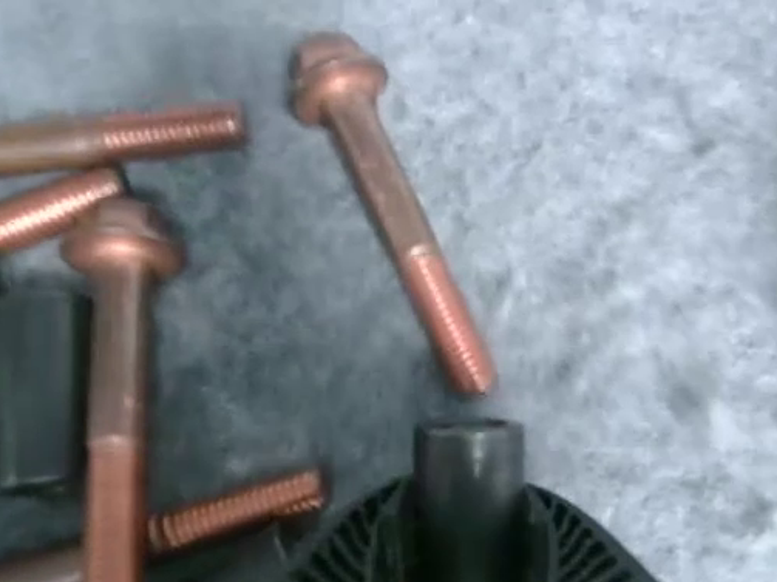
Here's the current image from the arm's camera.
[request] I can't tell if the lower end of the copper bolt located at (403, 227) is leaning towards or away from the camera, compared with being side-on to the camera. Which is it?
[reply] towards
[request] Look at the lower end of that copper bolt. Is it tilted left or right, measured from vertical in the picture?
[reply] right
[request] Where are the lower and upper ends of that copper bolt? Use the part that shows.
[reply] (482, 393) and (313, 35)
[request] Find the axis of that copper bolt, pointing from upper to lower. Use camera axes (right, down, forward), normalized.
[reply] [0.40, 0.89, -0.22]
